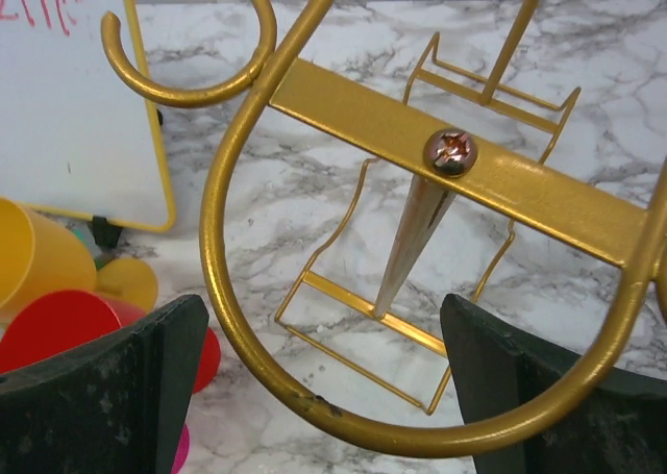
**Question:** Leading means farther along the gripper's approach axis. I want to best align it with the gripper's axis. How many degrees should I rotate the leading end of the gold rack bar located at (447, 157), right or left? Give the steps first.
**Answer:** Ends: left (278, 78); right (637, 247)
Axis, right to left (right, down, forward): [-0.87, -0.46, 0.18]
Fingers: [0.00, -0.74, 0.68]
Result: turn it 62 degrees right

